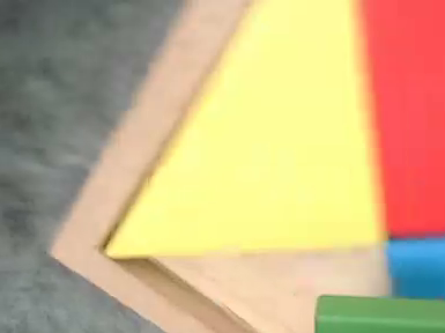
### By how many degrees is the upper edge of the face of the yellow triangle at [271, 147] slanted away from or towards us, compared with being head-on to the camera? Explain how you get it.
Normal (right, down, forward): (-0.28, 0.34, -0.90)
Result: 18 deg towards

